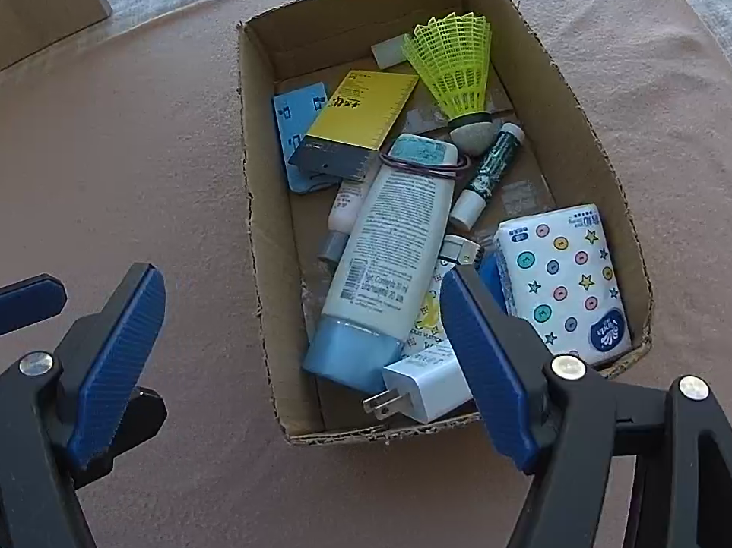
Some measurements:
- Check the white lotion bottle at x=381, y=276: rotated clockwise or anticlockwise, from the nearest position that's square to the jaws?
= Clockwise.
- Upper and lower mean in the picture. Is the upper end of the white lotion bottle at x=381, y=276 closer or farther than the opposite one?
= Farther.
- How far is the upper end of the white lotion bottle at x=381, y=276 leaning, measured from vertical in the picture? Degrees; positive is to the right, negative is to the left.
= 18
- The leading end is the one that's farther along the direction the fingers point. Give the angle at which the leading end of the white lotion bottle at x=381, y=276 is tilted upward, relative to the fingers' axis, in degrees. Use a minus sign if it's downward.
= 47
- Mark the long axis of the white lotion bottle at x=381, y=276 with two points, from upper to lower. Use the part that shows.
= x=415, y=165 and x=342, y=385
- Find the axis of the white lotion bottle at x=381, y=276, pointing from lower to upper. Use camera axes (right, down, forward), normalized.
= x=0.31, y=-0.92, z=0.25
